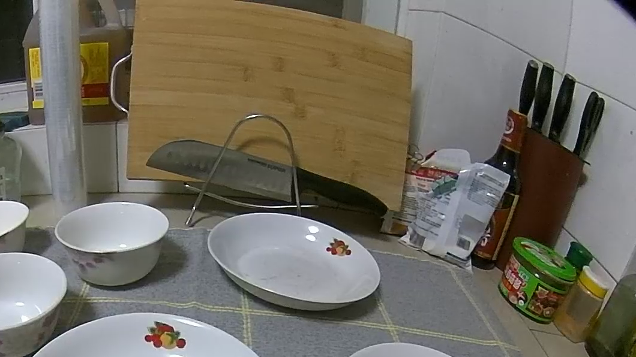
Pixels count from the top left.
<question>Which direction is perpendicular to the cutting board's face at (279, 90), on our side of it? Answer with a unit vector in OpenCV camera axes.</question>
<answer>[0.28, 0.02, -0.96]</answer>
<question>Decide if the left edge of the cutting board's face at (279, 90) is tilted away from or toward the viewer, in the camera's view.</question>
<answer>Toward the viewer</answer>
